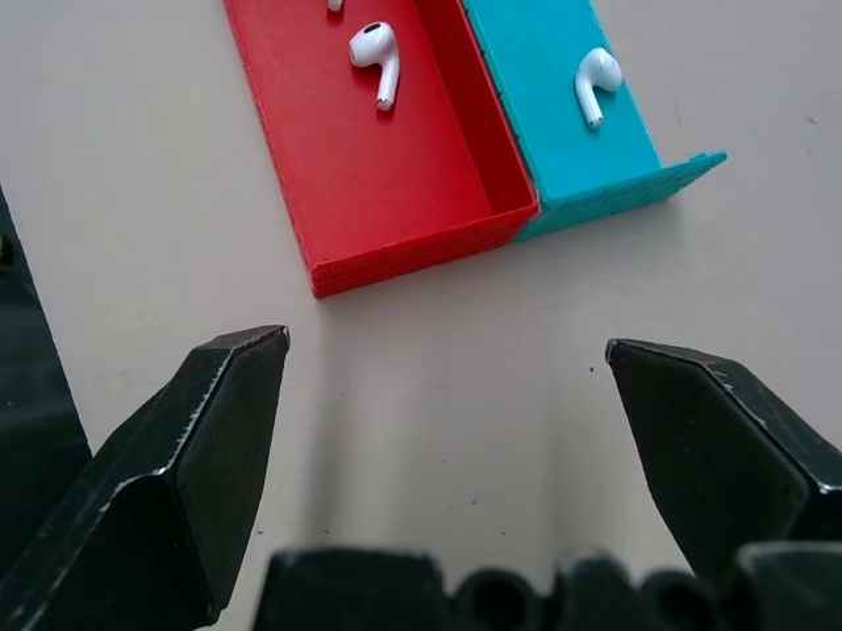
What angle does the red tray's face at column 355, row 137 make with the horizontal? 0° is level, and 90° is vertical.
0°.
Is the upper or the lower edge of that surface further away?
Upper.
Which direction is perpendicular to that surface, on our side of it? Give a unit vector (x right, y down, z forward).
[0.14, -0.23, -0.96]
